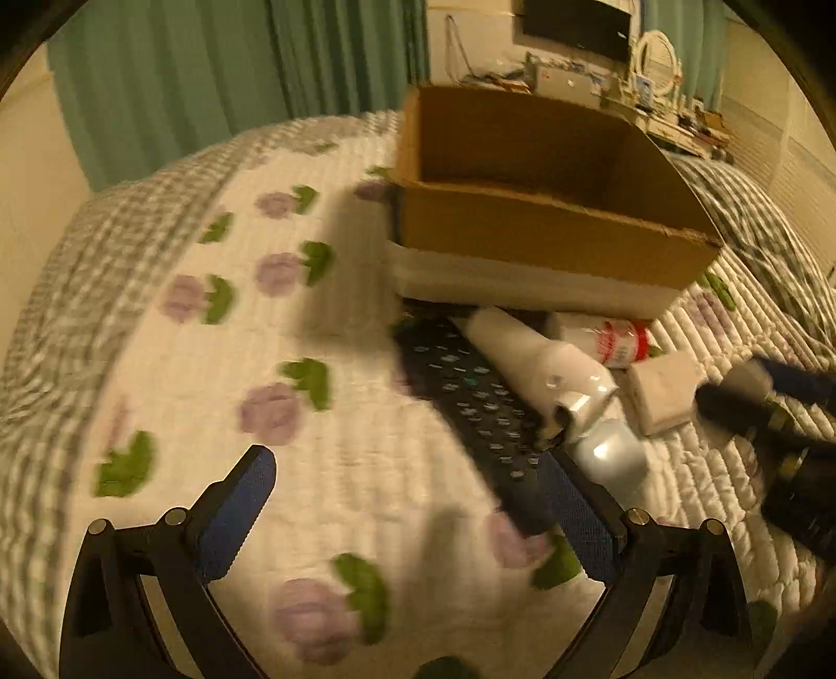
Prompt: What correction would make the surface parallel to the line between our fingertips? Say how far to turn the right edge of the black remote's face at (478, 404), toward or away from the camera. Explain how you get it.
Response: Normal (right, down, forward): [-0.12, -0.60, -0.79]
Line between the fingertips: [1.00, 0.01, 0.05]
Result: turn it away from the camera by 10 degrees

